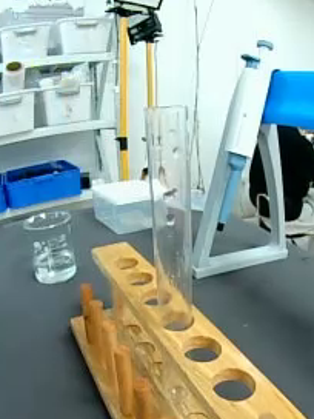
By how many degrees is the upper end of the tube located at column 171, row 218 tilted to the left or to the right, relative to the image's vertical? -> Left by 3°
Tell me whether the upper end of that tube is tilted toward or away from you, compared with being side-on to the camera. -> Toward
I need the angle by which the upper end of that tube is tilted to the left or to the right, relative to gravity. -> Left by 2°
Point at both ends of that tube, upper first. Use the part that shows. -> column 165, row 107 and column 177, row 330
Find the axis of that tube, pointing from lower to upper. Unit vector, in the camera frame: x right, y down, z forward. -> [-0.07, -0.95, -0.31]
